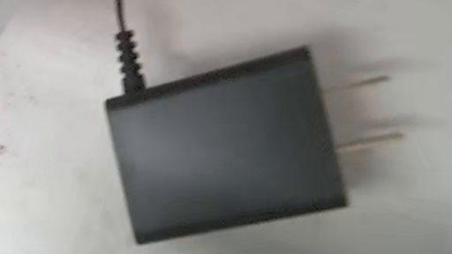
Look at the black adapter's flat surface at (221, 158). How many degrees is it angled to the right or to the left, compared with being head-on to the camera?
Left by 5°.
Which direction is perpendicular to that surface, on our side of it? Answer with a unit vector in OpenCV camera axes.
(-0.07, -0.03, -1.00)
